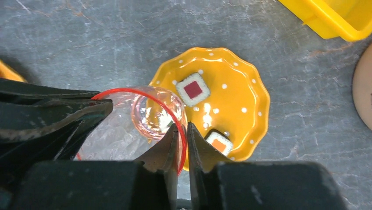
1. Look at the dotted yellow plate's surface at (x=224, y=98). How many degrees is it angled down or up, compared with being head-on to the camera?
down by 4°
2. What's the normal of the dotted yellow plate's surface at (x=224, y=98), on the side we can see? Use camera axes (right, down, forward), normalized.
(0.00, 0.11, -0.99)
